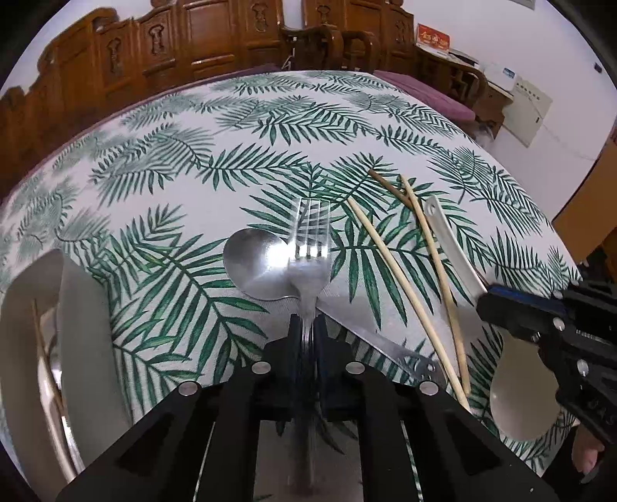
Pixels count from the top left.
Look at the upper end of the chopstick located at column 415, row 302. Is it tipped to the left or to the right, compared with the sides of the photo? to the left
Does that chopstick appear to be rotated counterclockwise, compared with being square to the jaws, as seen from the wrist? yep
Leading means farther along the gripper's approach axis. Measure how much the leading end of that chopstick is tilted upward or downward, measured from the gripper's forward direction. upward by 45 deg
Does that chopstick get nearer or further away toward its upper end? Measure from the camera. further away
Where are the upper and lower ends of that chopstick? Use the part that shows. column 348, row 197 and column 467, row 412
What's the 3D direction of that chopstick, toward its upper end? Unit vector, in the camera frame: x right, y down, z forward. x=-0.37, y=-0.78, z=0.49
